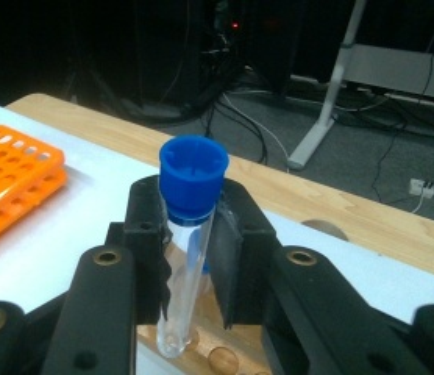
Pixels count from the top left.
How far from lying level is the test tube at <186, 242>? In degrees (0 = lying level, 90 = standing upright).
87 degrees
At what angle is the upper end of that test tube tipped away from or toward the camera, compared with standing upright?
1 degree toward
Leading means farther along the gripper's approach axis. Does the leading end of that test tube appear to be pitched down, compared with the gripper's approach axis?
yes
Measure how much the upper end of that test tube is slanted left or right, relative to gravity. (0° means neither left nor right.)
2 degrees right
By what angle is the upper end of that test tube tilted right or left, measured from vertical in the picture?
5 degrees right
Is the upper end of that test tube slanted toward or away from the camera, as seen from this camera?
toward
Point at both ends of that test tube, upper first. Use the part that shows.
<196, 136> and <175, 358>
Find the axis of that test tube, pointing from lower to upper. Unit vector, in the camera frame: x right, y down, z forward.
x=0.12, y=-0.74, z=-0.66
